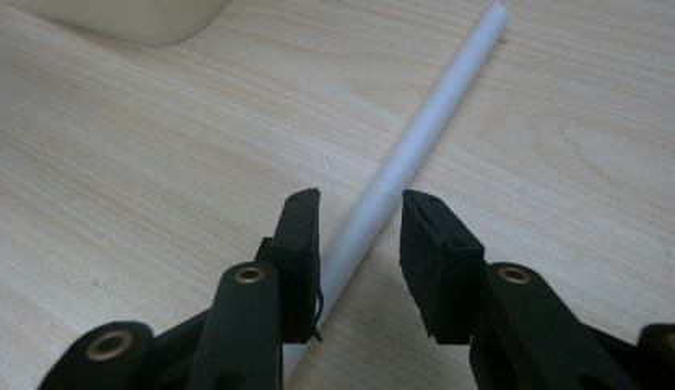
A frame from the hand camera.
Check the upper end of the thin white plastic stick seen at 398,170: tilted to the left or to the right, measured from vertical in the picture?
To the right

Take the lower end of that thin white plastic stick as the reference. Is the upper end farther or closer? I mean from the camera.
Farther

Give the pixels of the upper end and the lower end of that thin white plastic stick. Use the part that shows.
505,5 and 306,312

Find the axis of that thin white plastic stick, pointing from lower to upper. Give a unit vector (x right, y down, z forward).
(0.53, -0.75, 0.39)

